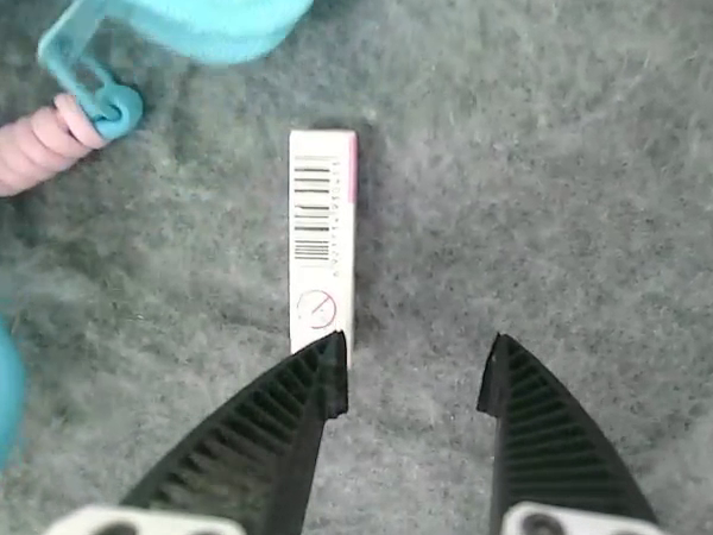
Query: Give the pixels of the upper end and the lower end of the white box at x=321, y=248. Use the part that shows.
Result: x=325, y=128 and x=316, y=367
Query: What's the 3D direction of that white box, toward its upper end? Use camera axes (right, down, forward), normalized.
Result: (0.05, -0.98, -0.17)
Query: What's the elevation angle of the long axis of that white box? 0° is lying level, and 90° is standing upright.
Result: 1°
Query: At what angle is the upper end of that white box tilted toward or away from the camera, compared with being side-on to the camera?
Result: Toward by 8°
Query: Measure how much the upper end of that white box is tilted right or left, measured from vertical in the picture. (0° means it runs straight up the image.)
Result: Right by 2°
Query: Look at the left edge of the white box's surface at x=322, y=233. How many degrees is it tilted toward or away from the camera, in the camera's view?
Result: Away by 8°
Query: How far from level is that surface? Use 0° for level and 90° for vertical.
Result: 2°
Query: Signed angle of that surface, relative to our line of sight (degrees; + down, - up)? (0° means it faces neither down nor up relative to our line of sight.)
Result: 6
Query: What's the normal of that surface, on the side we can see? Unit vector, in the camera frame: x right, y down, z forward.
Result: (-0.07, 0.16, -0.98)
